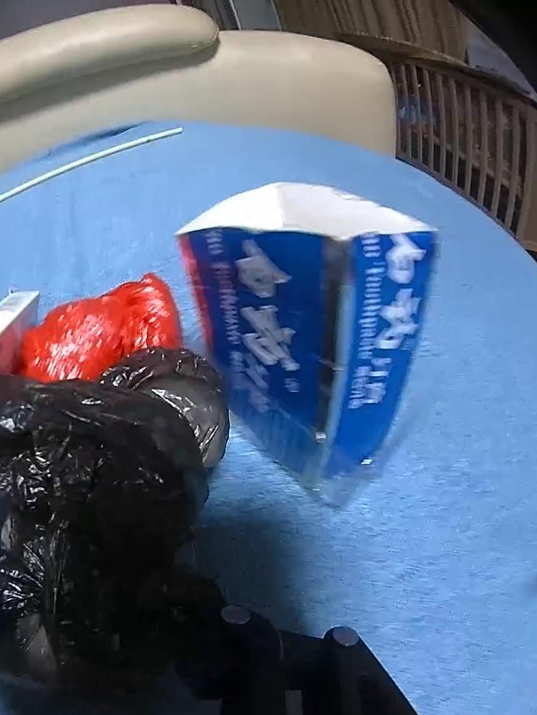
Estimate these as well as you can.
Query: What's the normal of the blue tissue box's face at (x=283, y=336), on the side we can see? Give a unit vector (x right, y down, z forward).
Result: [-0.55, 0.52, -0.65]
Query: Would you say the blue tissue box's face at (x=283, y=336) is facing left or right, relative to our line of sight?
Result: Left.
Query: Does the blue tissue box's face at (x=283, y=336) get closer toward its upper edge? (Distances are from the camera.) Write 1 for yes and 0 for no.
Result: 1
